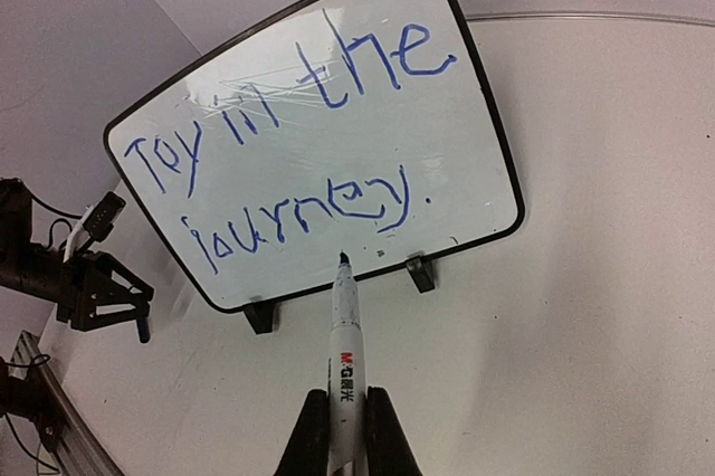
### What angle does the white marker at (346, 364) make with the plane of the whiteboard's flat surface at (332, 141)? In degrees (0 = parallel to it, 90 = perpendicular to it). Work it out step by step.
Ends: upper (345, 253); lower (347, 475)
Axis, lower to upper (right, down, forward): (-0.03, -0.58, 0.81)
Other normal: (-0.13, 0.59, -0.80)
Result: 81 deg.

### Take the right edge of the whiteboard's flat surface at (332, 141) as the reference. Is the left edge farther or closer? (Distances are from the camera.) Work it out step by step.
Normal (right, down, forward): (-0.13, 0.59, -0.80)
Result: Farther.

